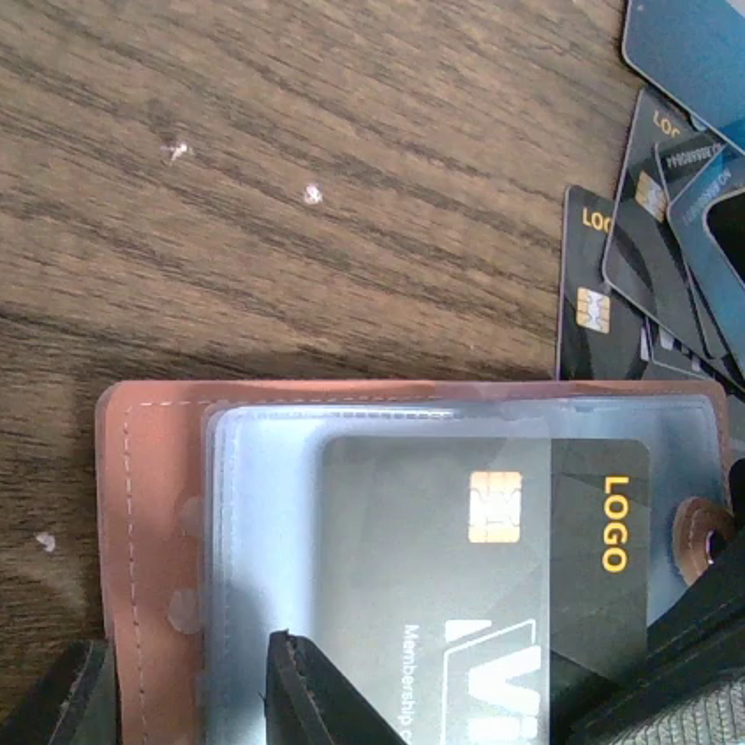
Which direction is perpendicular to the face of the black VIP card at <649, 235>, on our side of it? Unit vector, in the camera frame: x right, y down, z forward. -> x=0.62, y=-0.13, z=-0.77
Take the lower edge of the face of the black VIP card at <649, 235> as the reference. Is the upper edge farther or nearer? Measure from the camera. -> farther
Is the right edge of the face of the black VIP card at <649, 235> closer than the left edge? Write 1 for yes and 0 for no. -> 0
